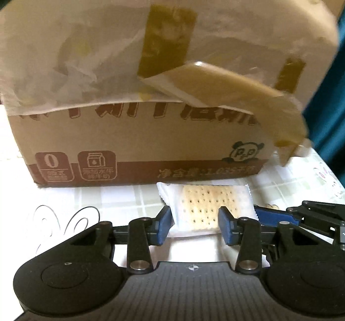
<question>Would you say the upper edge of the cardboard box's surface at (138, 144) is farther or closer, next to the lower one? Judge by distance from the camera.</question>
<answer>closer</answer>
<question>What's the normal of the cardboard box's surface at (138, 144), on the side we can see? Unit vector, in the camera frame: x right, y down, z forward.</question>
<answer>x=0.22, y=0.74, z=-0.64</answer>
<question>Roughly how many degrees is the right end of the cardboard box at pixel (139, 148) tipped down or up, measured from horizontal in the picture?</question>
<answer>up by 2°</answer>
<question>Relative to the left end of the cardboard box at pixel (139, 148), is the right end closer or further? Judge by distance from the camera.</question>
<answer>further</answer>
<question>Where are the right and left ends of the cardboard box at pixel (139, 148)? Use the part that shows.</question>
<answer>(276, 148) and (7, 155)</answer>
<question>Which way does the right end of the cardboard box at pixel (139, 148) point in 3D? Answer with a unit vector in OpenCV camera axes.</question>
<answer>x=0.96, y=-0.03, z=0.29</answer>
